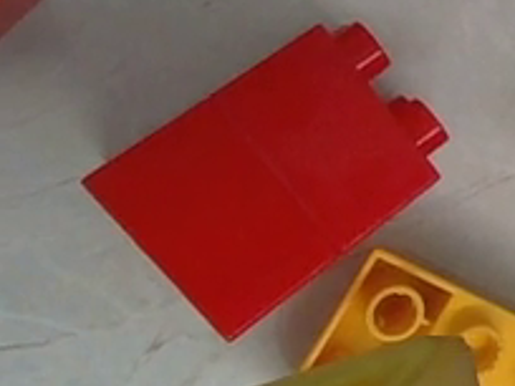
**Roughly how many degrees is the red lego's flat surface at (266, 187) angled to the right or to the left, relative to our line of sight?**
2° to the right

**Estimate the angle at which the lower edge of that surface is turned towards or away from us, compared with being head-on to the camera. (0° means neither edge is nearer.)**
6° away from us

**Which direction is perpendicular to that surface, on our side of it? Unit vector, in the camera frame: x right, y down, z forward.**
[0.02, 0.11, -0.99]

